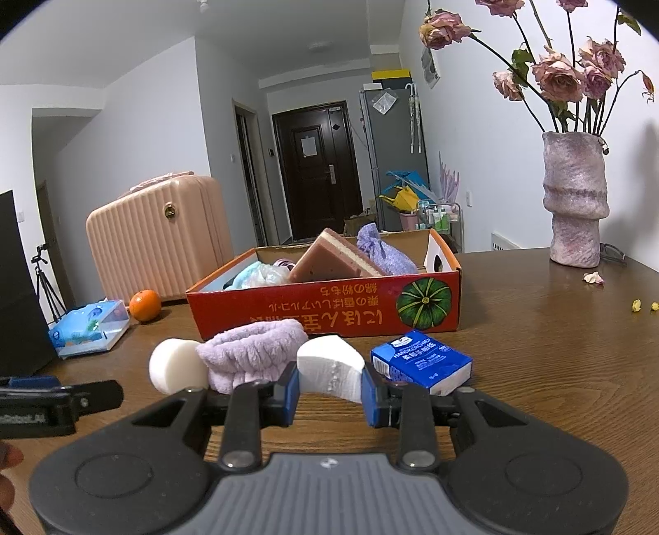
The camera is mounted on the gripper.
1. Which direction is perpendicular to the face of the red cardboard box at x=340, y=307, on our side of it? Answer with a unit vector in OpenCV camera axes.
[-0.17, 0.36, -0.92]
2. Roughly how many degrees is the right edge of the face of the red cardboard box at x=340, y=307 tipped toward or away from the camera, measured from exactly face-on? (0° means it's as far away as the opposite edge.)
toward by 9 degrees
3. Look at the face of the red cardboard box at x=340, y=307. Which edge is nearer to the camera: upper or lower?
upper
